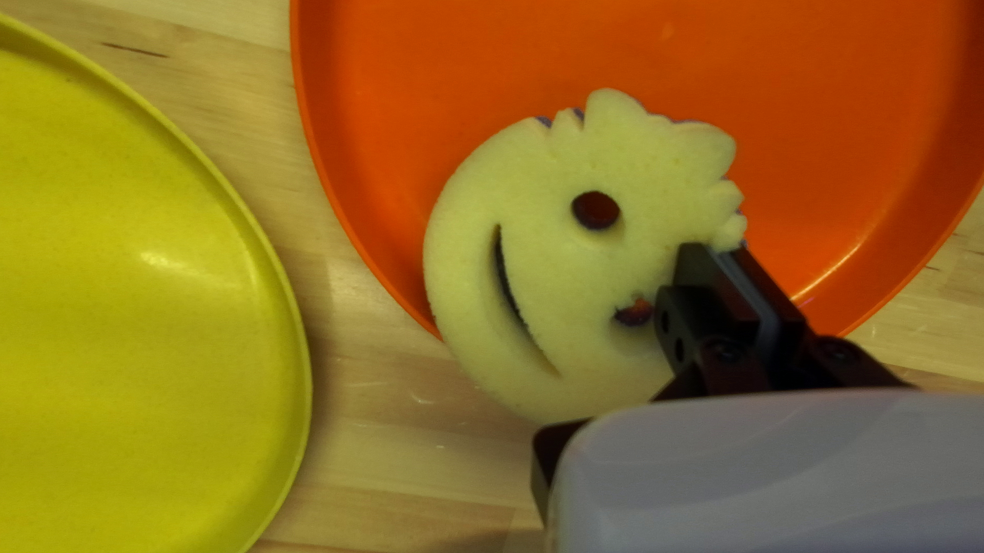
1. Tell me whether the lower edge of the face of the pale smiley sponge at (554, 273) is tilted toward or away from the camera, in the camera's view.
Away.
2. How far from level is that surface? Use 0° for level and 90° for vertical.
22°.
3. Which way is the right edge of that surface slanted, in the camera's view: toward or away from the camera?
Toward.
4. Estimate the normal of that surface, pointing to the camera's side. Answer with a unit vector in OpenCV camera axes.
[-0.28, 0.32, -0.90]
